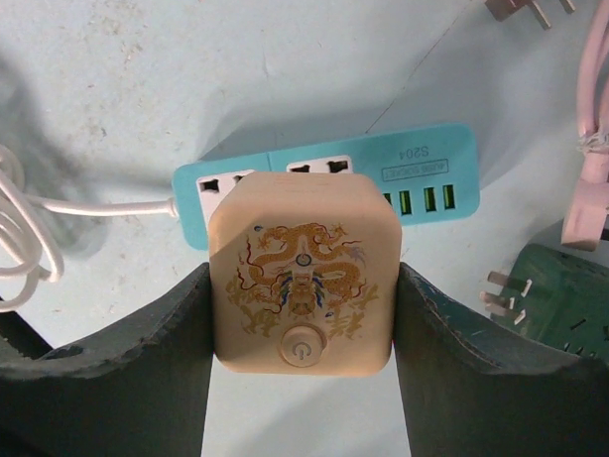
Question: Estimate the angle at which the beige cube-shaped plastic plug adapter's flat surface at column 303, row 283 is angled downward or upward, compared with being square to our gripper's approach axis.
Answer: 37° up

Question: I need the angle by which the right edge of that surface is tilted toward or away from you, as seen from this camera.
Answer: 0°

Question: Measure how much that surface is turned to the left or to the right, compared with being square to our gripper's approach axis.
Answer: 1° right

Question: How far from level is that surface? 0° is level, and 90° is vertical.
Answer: 7°

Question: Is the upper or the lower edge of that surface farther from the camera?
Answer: lower

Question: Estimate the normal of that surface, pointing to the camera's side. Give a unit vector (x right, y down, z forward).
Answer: (0.01, 0.26, -0.97)

